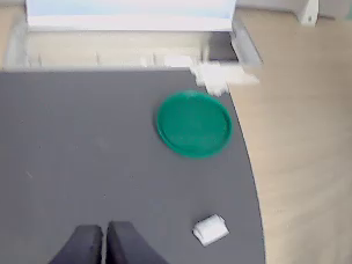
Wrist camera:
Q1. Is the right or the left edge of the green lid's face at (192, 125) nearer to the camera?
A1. The left edge.

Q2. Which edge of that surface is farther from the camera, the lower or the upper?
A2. The upper edge.

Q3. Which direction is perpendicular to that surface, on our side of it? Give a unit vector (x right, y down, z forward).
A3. x=0.20, y=-0.54, z=-0.82

